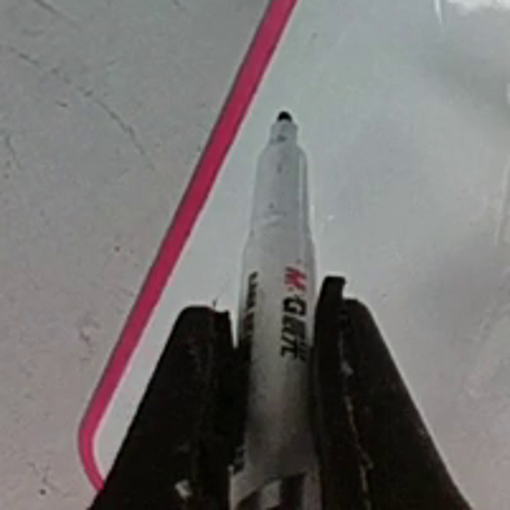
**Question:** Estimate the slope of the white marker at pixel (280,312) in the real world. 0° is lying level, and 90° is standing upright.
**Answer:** 26 deg

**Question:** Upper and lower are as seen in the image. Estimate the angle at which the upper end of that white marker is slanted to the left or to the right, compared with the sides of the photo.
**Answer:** right by 3 deg

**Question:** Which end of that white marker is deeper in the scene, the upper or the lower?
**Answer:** upper

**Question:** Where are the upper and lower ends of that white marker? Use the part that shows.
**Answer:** (289,115) and (271,509)

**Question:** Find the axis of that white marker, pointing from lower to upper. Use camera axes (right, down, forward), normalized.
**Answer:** (0.06, -0.67, 0.74)

